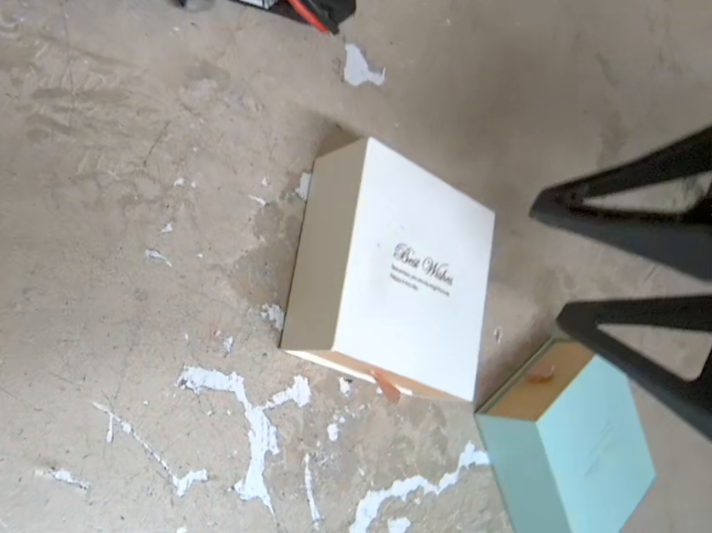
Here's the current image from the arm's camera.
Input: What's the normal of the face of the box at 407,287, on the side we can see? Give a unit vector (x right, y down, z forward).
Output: (0.71, -0.12, -0.69)
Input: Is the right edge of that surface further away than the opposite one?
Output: yes
